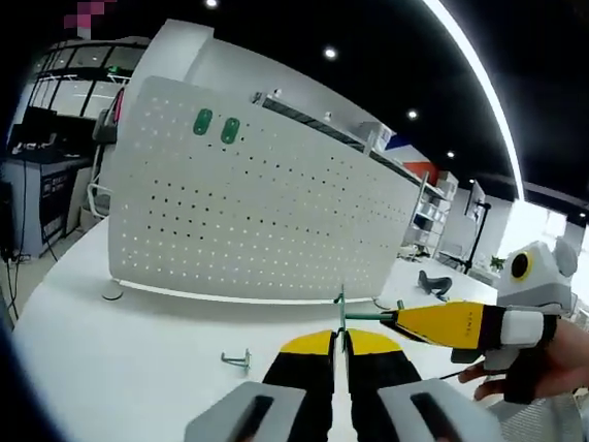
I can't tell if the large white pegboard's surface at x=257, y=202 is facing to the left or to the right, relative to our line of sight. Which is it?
to the right
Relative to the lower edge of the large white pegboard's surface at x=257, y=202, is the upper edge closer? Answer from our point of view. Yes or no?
yes
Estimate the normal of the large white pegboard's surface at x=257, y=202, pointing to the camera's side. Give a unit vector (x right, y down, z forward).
[0.38, 0.27, -0.88]
